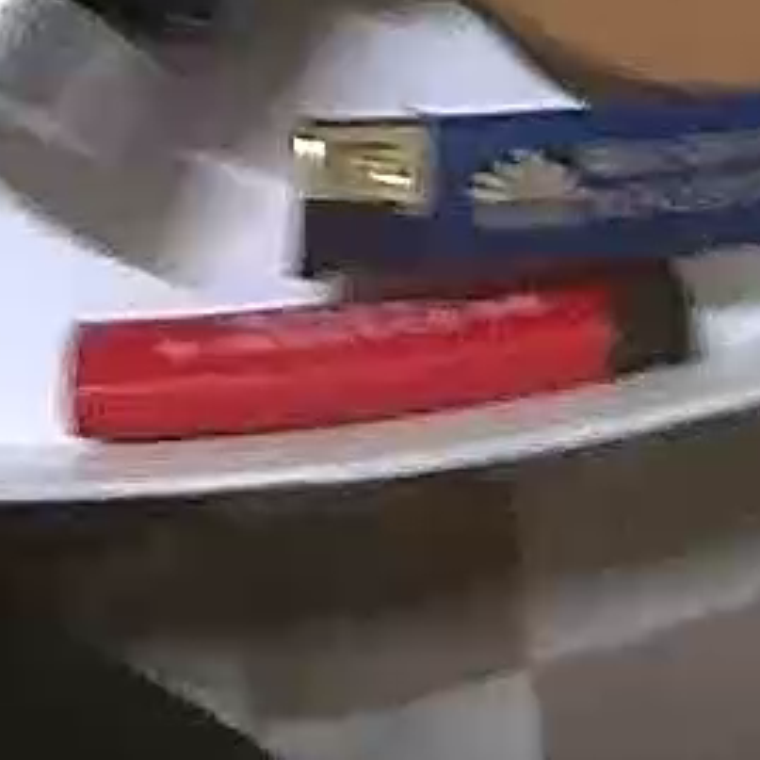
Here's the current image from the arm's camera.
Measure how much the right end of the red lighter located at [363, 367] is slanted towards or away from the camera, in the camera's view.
Away by 1 degree
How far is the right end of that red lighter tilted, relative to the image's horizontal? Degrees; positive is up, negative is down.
6
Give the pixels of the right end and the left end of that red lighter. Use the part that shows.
[664, 323] and [60, 385]
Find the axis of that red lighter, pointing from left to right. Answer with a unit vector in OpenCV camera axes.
(1.00, -0.09, 0.03)
